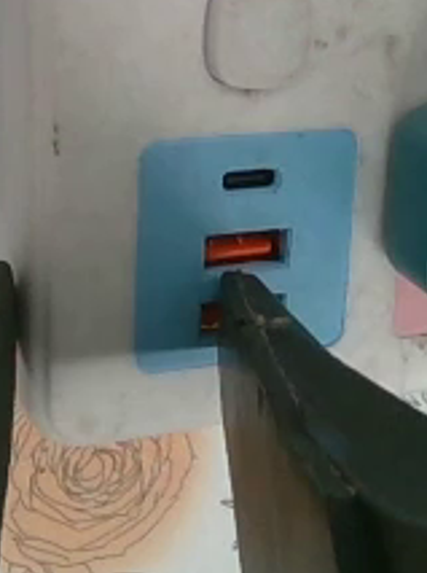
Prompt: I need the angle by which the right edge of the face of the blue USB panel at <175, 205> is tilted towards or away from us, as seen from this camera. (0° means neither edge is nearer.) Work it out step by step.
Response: Normal (right, down, forward): x=0.40, y=0.40, z=-0.83
Result: 23° away from us

